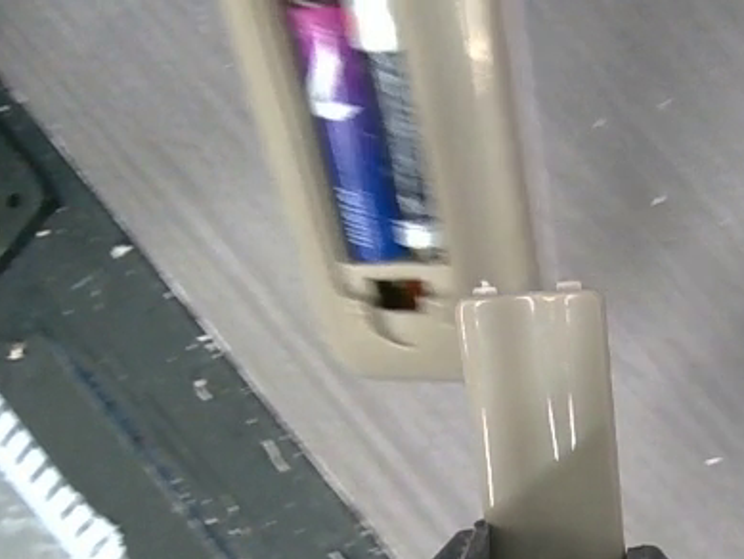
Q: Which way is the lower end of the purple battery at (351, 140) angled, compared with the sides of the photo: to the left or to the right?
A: right
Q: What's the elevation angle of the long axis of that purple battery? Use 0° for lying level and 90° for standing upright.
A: 16°
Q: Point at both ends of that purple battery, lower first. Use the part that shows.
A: (383, 262) and (316, 3)
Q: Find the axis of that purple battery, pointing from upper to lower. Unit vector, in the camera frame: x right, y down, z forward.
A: x=0.23, y=0.96, z=0.16
